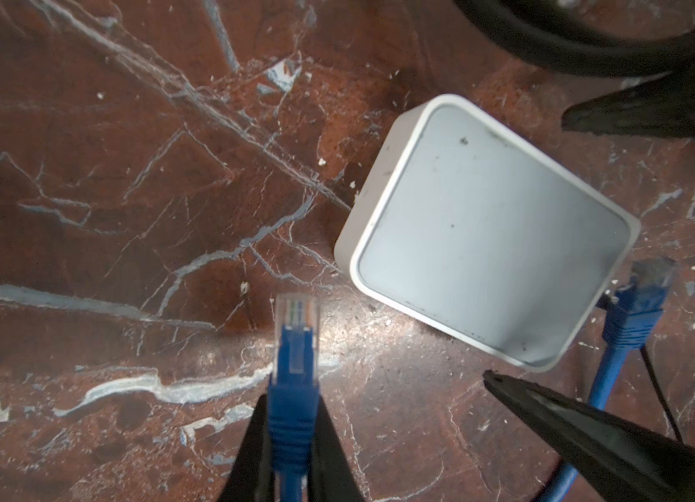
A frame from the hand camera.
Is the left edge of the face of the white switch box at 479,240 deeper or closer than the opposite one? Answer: closer
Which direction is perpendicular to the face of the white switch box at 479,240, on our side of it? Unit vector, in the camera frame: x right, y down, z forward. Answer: (0.30, 0.21, -0.93)
